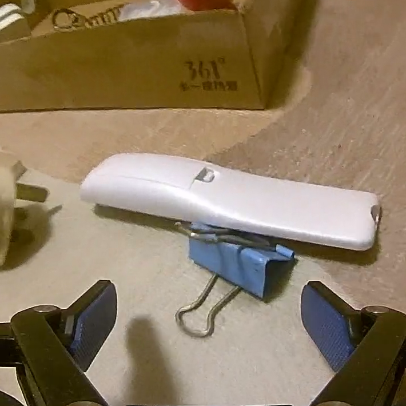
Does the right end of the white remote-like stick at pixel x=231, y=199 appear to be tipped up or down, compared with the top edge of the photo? down
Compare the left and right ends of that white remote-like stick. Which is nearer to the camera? the right end
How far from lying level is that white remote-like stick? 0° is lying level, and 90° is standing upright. 5°
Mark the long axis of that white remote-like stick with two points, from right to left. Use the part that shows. x=377, y=229 and x=84, y=169
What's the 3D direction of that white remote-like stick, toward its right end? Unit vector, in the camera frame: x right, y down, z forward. x=0.91, y=0.19, z=-0.36
